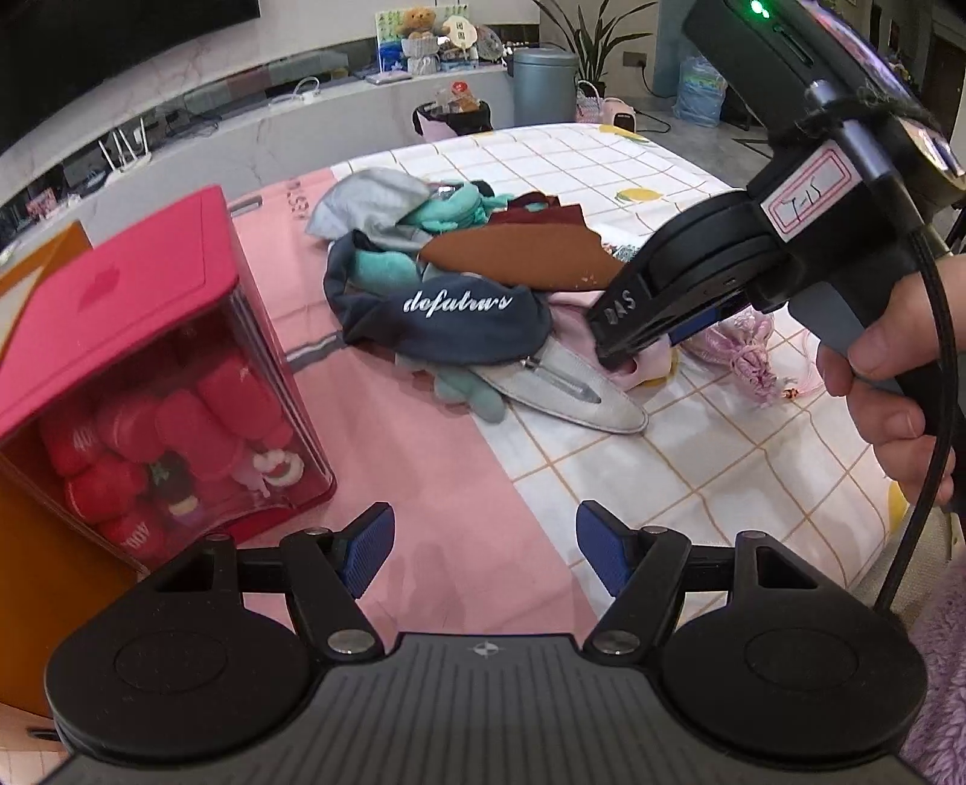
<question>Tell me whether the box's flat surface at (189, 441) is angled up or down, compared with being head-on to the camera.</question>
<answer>down</answer>
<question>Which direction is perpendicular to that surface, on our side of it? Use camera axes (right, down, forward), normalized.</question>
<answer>[0.50, 0.57, -0.65]</answer>
